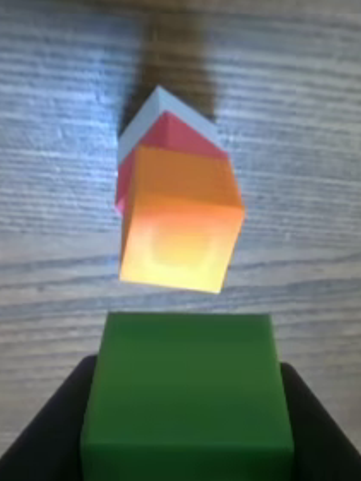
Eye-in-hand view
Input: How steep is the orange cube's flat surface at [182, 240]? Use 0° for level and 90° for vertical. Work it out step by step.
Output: Normal (right, down, forward): x=0.15, y=0.50, z=-0.85
Up: x=0.07, y=0.55, z=-0.83
Result: 6 deg.
